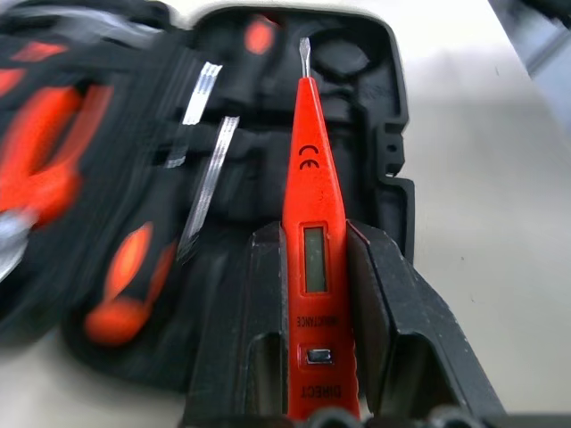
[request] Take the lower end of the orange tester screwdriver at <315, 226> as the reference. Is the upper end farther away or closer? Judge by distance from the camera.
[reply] Farther away
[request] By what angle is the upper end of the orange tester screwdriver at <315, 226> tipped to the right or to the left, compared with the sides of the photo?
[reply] 3 degrees to the left
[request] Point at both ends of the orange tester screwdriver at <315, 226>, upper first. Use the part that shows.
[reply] <305, 40> and <325, 418>
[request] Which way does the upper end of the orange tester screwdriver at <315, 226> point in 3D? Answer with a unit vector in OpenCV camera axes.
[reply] [-0.01, -0.87, 0.49]
